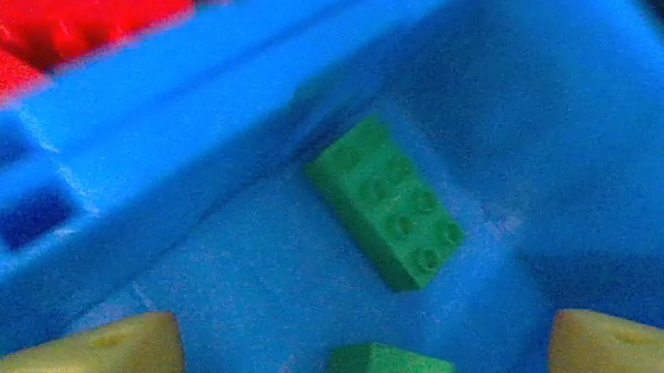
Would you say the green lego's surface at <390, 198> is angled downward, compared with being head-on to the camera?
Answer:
no
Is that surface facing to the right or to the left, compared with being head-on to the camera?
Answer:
right
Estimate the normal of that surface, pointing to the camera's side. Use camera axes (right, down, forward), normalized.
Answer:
(0.37, -0.18, -0.91)
